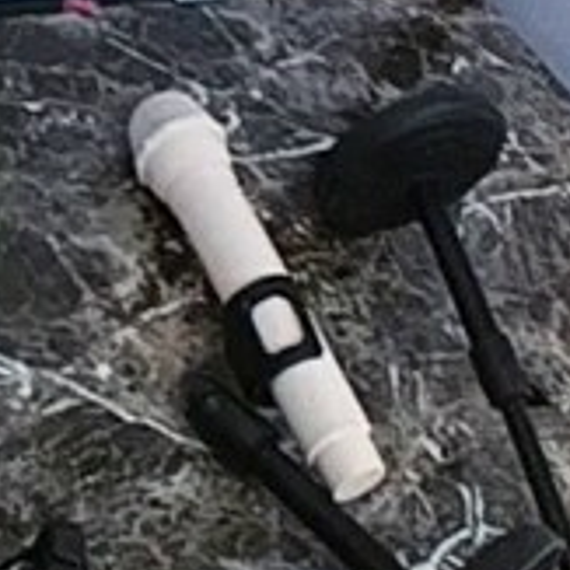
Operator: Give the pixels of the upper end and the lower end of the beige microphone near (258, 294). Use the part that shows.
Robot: (153, 95) and (356, 497)
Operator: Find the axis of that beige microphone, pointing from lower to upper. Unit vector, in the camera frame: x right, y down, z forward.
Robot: [-0.41, -0.76, 0.51]
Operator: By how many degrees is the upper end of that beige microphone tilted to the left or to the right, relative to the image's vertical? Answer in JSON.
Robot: {"direction": "left", "degrees": 27}
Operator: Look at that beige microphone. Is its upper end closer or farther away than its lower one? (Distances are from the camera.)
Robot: Farther away
